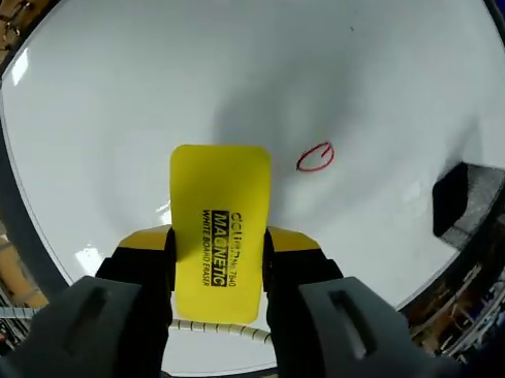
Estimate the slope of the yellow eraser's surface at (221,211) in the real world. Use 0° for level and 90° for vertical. 12°.
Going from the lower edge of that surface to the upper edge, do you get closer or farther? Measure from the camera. Closer.
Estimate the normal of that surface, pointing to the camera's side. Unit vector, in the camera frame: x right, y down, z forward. x=0.15, y=0.12, z=-0.98
